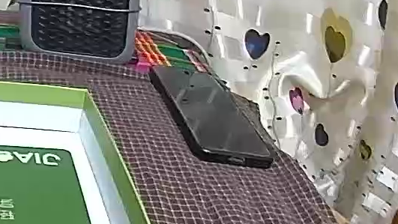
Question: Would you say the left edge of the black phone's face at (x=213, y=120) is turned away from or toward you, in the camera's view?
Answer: toward me

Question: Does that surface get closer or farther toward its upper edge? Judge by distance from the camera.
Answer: farther

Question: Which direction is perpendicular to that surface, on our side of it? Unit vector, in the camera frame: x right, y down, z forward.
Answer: x=0.26, y=-0.88, z=-0.39

